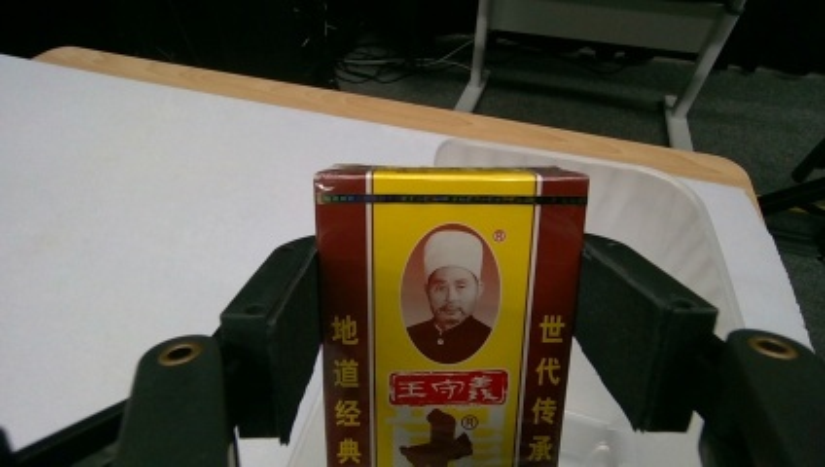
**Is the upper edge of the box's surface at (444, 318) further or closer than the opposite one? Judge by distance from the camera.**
closer

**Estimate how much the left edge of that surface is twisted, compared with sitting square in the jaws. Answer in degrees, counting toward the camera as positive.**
0

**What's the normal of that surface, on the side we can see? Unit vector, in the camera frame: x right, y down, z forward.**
[0.01, 0.22, -0.97]

